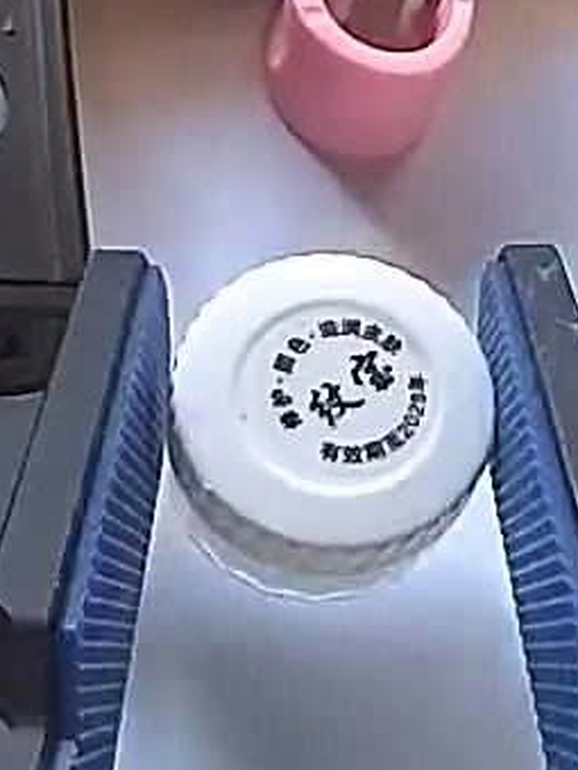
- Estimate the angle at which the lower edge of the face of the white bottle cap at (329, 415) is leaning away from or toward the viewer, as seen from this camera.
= 18° toward.
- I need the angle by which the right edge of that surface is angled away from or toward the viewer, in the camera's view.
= 5° away.
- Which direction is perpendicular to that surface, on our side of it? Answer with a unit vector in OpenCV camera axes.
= x=0.05, y=-0.33, z=-0.94
